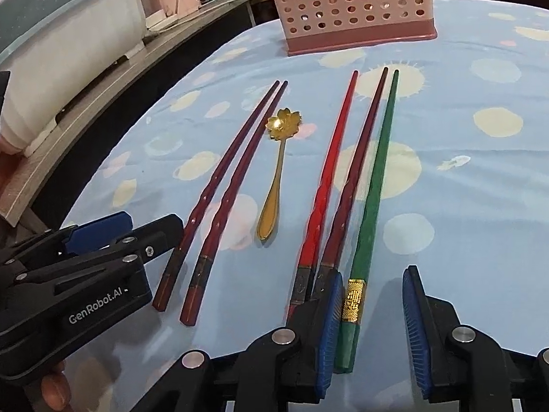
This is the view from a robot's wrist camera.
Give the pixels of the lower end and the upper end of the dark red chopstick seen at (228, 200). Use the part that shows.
(186, 325) and (286, 81)

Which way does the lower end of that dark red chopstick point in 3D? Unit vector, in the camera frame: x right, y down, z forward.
[-0.23, 0.77, -0.60]

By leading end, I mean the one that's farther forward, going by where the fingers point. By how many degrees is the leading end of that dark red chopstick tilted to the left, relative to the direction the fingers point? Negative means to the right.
-2

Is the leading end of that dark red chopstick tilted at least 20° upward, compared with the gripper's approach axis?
Yes

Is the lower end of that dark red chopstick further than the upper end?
No

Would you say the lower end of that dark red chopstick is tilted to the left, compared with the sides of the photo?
Yes

